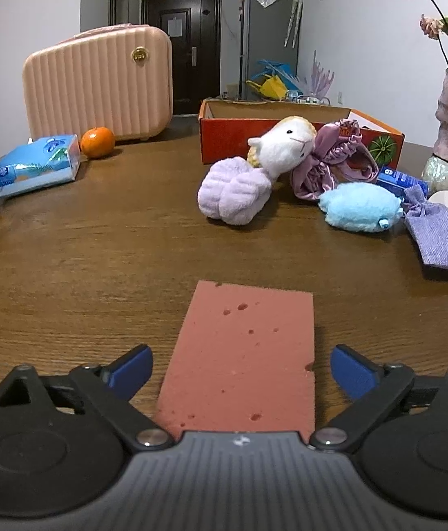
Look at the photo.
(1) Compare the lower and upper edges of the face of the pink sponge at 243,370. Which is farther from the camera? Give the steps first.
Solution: Normal (right, down, forward): (0.00, -0.78, -0.62)
Result: Upper.
